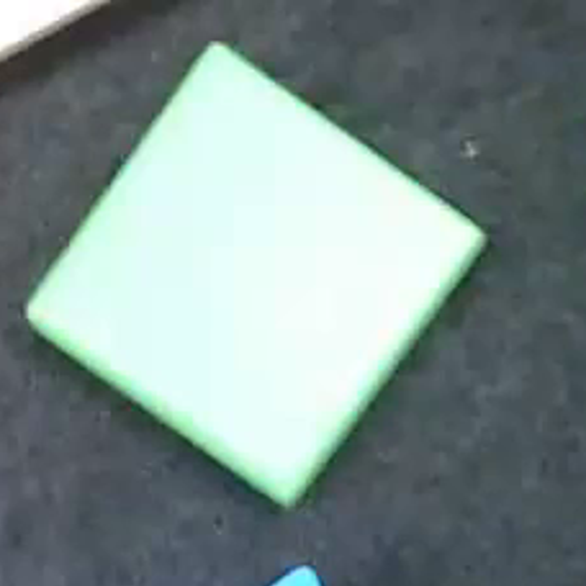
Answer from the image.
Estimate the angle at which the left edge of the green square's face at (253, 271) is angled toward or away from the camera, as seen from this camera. Toward the camera by 5 degrees.
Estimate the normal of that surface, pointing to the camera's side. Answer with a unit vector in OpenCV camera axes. (0.13, 0.09, -0.99)
